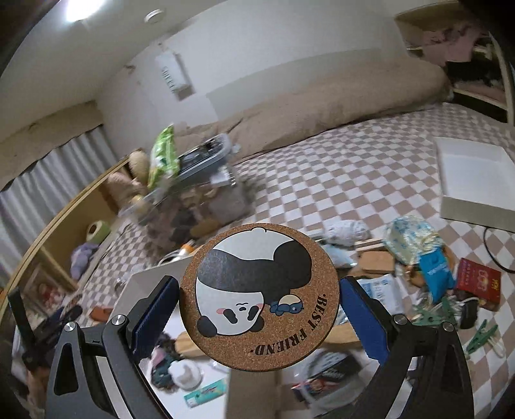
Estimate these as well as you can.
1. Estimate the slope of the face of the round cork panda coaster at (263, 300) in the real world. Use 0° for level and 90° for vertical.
23 degrees.
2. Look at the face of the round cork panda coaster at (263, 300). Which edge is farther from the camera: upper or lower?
Upper.
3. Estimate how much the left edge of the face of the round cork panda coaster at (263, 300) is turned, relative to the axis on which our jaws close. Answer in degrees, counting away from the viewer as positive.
5
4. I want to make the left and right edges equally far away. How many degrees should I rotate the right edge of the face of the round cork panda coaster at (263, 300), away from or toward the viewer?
Turn it 3 degrees away from the viewer.
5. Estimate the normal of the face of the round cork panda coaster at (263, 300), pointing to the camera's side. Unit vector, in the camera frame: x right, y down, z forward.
(-0.08, -0.68, -0.73)
